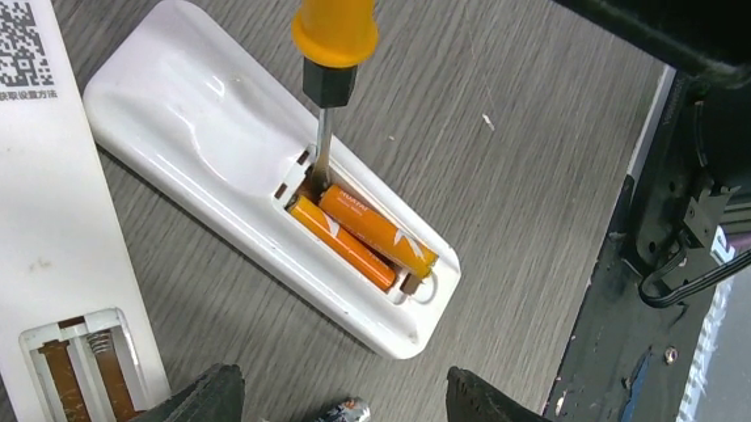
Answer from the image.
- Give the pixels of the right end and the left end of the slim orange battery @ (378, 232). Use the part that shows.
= (432, 269) and (323, 194)
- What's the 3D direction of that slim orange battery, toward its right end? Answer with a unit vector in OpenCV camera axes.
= x=0.81, y=0.56, z=0.18
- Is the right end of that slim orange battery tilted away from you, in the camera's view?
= Yep
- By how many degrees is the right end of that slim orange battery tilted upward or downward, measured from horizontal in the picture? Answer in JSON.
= {"direction": "down", "degrees": 35}
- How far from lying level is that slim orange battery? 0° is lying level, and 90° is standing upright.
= 12°
